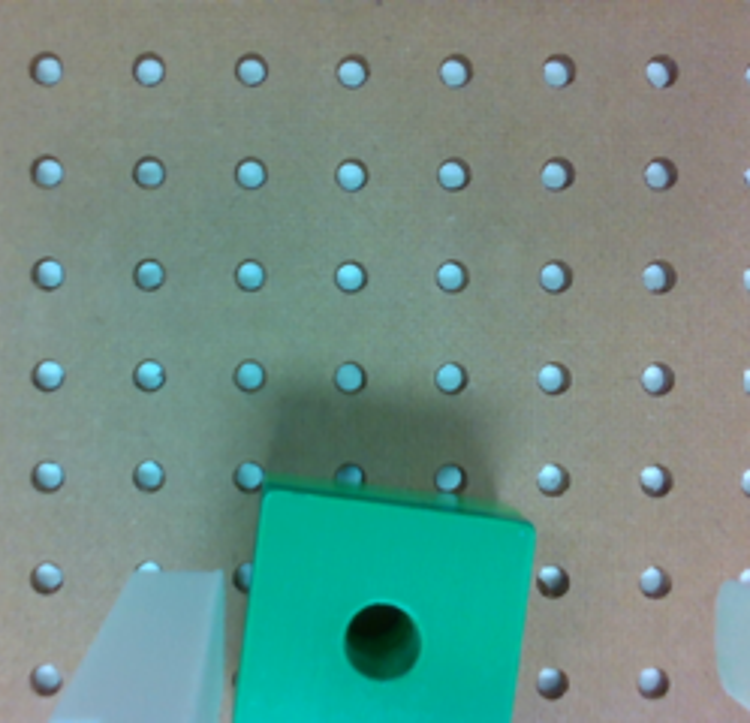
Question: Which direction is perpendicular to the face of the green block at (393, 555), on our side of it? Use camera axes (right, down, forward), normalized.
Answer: (0.12, 0.03, -0.99)

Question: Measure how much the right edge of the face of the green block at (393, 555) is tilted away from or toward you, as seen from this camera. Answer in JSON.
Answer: {"direction": "away", "degrees": 8}

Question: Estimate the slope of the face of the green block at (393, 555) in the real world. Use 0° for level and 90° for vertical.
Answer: 1 deg

